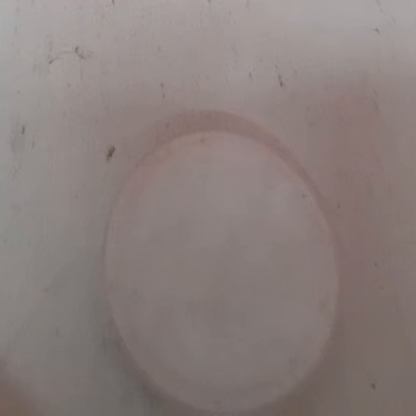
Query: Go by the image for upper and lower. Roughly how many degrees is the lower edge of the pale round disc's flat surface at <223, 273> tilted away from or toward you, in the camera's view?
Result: toward me by 14 degrees
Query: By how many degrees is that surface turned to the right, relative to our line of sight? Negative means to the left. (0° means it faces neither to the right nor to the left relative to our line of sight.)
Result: 4
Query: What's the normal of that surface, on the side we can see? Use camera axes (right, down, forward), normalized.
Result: x=0.06, y=-0.31, z=-0.95
